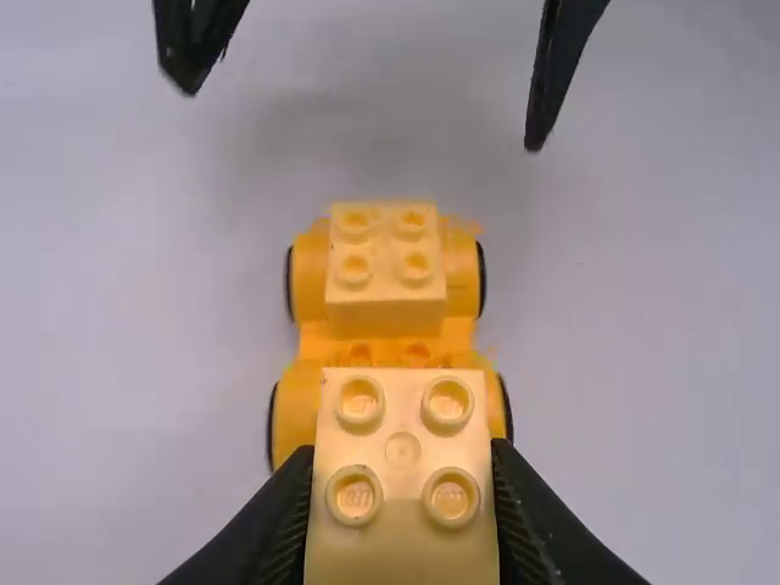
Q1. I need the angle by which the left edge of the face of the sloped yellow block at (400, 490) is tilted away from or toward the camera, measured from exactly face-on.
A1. away from the camera by 1°

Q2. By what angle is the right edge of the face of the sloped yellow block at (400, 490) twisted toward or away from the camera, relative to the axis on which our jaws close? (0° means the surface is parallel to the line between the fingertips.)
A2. toward the camera by 1°

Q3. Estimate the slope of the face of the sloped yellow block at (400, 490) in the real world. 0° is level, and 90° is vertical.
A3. 5°

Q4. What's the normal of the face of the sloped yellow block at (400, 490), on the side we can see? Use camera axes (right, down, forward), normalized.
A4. x=-0.04, y=-0.51, z=-0.86

